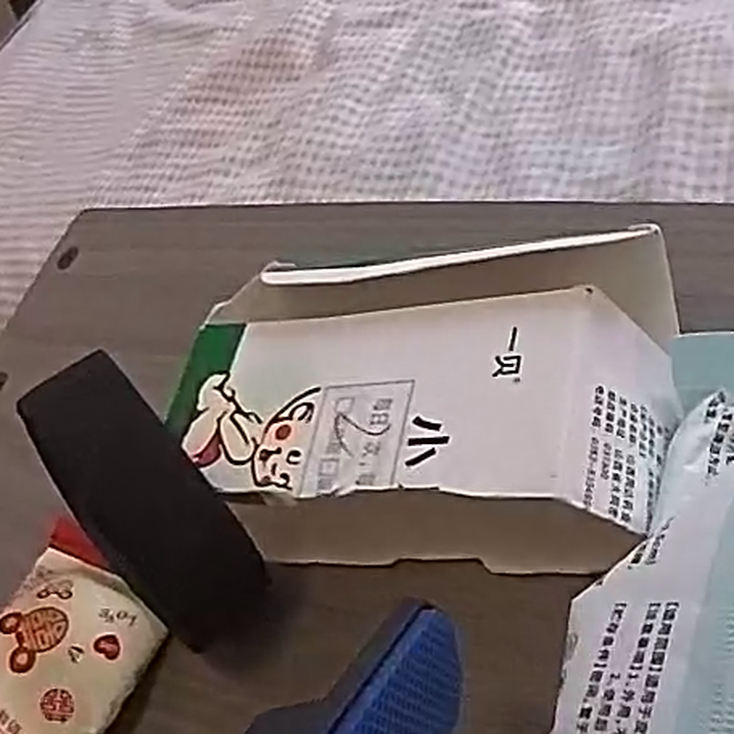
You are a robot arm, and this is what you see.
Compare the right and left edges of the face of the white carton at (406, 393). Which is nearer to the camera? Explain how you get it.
Normal (right, down, forward): (-0.46, -0.55, -0.70)
Result: Right.
